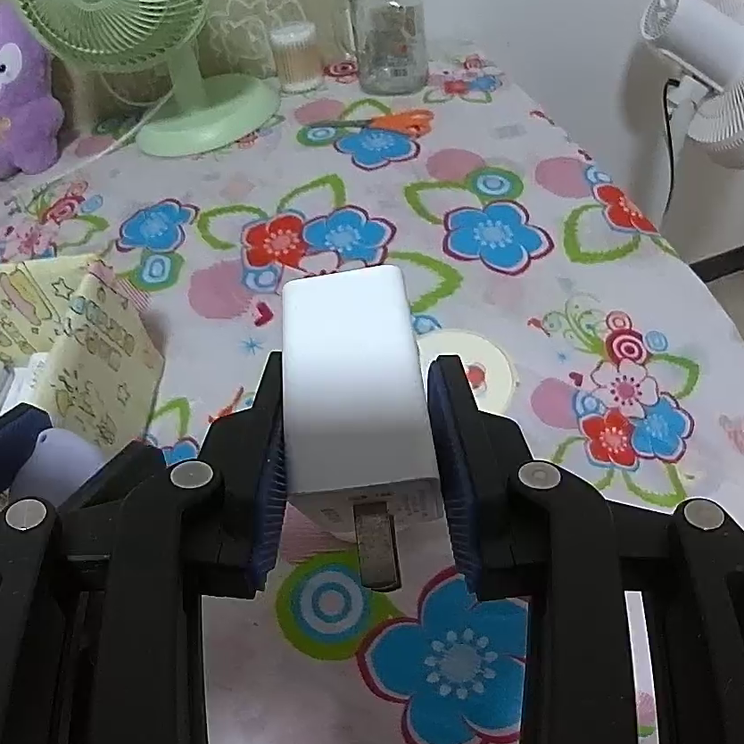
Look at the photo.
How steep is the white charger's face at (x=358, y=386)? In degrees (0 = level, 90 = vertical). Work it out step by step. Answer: Normal (right, down, forward): x=-0.17, y=-0.41, z=-0.90
Up: x=-0.11, y=-0.59, z=-0.80
Result: 12°
